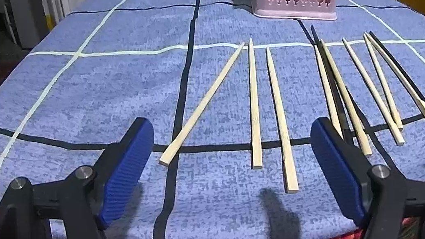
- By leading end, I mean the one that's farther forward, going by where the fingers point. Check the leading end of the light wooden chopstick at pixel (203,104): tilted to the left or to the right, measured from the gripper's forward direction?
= right
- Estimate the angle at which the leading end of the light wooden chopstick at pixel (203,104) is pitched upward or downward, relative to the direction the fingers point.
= up by 15°
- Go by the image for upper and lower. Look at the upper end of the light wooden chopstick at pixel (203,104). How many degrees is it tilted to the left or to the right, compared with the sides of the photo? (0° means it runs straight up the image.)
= right by 33°
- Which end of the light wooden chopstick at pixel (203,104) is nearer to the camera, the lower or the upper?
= lower
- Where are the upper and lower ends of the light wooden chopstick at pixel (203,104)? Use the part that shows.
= (243,42) and (163,165)
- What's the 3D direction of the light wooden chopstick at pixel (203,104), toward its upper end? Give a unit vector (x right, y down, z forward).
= [0.38, -0.67, 0.64]
